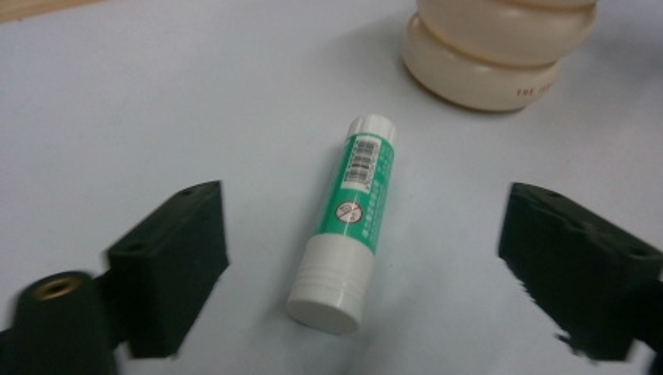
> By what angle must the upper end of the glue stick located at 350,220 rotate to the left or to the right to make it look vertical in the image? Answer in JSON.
{"turn": "left", "degrees": 15}
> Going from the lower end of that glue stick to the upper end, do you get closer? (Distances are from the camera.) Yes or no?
No
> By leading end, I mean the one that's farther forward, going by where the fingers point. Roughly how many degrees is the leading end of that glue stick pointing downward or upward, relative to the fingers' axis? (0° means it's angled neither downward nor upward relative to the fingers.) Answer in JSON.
{"direction": "up", "degrees": 33}
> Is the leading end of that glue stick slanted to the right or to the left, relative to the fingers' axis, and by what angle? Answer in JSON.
{"direction": "right", "degrees": 17}
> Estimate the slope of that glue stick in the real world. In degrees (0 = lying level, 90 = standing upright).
1 deg
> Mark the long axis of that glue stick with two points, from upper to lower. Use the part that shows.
378,115 and 320,329
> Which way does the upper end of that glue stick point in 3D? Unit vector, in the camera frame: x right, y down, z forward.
[0.25, -0.75, 0.61]
